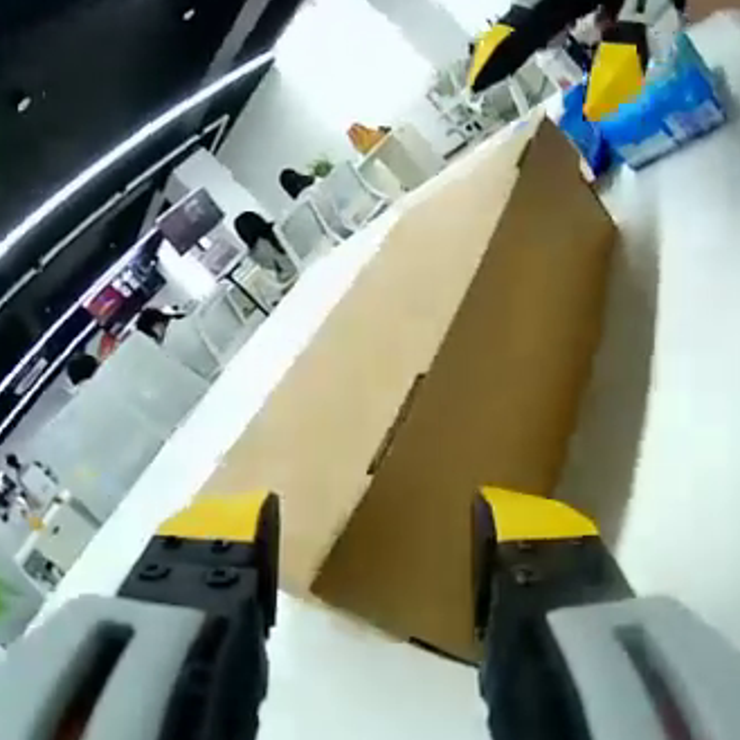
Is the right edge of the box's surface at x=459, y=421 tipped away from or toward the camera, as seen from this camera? away
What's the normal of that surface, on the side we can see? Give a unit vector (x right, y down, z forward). (0.61, -0.13, -0.79)
